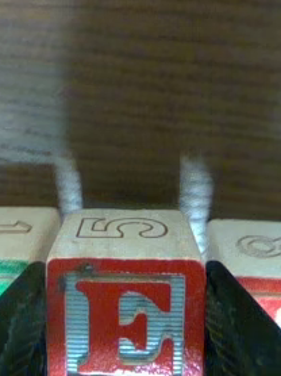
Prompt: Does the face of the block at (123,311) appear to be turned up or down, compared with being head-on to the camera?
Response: down

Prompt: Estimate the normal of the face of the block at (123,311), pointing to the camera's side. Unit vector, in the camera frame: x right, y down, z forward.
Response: x=0.02, y=0.17, z=-0.98

